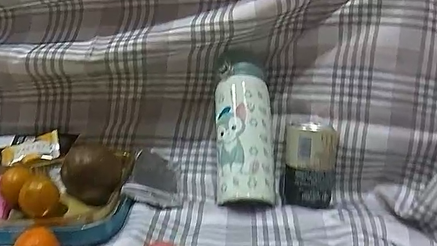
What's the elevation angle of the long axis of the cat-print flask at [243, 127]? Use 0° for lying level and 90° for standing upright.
47°.
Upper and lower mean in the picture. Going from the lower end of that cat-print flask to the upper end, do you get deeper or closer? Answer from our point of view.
Deeper.
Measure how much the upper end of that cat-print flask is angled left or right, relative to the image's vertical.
Left by 2°.
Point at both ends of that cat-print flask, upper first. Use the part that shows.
[239, 52] and [245, 204]
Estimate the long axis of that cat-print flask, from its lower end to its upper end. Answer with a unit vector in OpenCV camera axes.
[-0.01, -0.89, 0.46]
